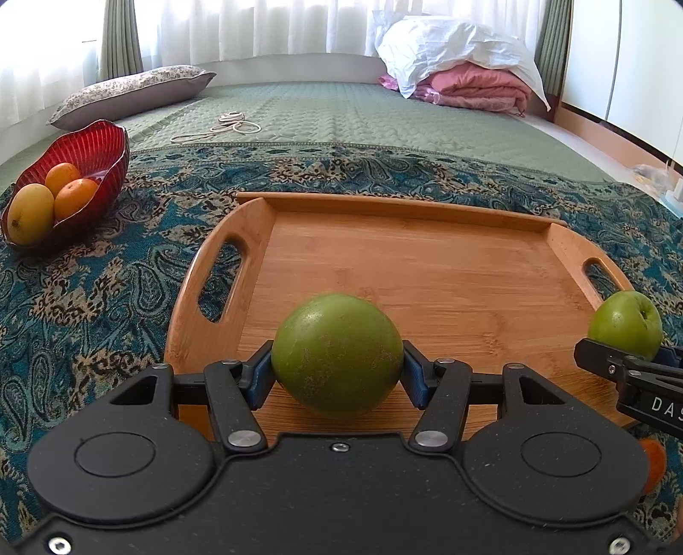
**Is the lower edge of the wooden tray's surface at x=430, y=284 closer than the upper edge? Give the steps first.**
Normal (right, down, forward): [0.06, -0.75, -0.66]
Result: yes

